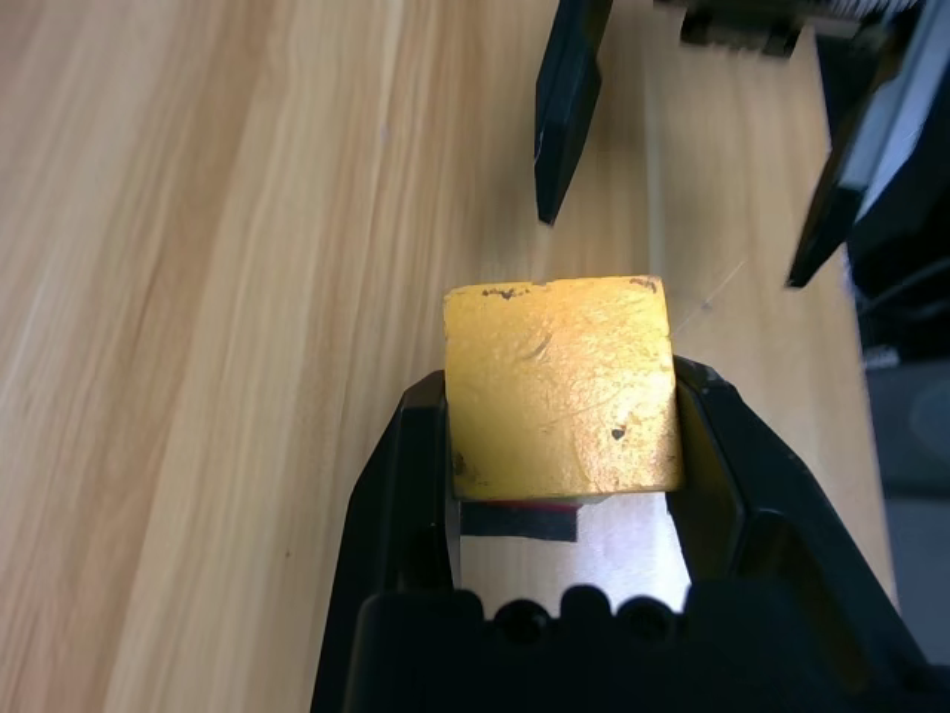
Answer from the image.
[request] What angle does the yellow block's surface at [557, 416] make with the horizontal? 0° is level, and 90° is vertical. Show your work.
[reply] Normal (right, down, forward): [-0.10, -0.03, -0.99]
Up: [-0.06, -0.31, -0.95]
Result: 17°
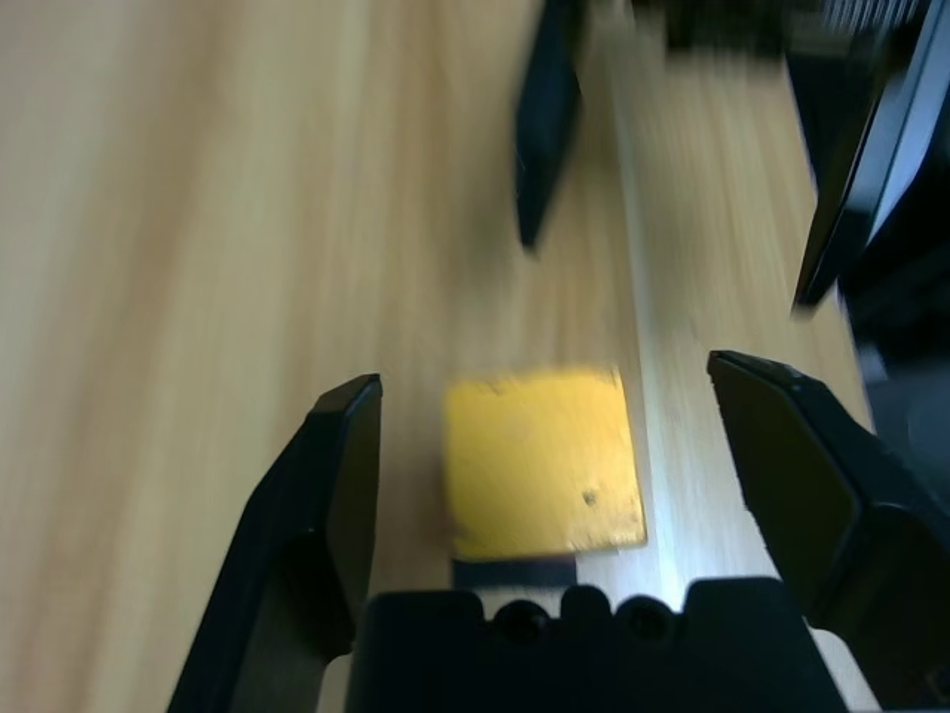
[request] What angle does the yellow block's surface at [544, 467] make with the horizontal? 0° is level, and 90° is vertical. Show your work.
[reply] Normal (right, down, forward): [-0.06, -0.33, -0.94]
Up: [-0.04, -0.34, -0.94]
Result: 1°
